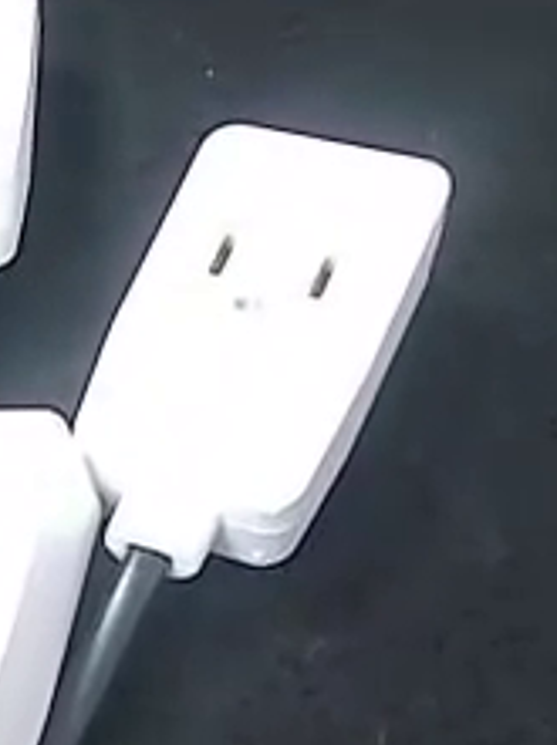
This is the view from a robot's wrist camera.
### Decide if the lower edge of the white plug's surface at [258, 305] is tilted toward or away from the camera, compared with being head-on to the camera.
Toward.

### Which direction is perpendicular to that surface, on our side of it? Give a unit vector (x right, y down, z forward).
(0.07, -0.52, -0.85)

